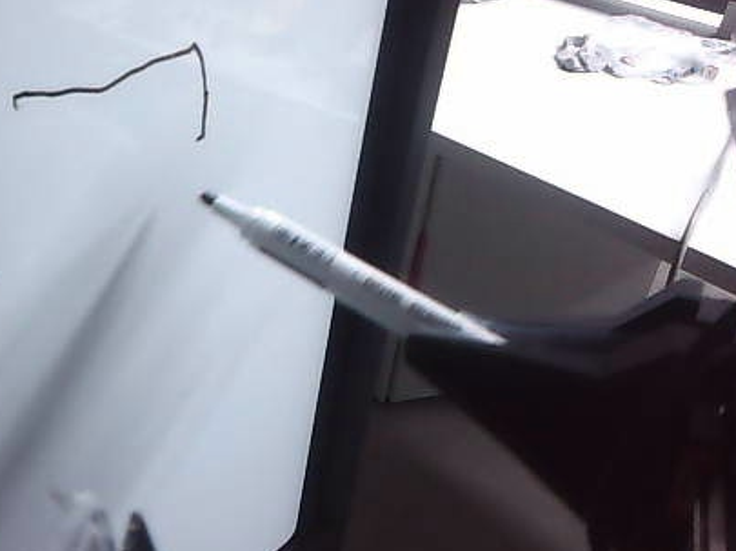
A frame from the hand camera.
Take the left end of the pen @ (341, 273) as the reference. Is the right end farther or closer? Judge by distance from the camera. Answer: closer
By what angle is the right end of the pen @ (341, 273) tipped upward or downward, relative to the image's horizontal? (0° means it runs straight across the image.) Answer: downward by 29 deg
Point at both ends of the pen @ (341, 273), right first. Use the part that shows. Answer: (494, 358) and (201, 195)
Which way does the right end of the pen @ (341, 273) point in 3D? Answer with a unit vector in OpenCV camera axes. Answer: x=0.86, y=0.48, z=-0.19
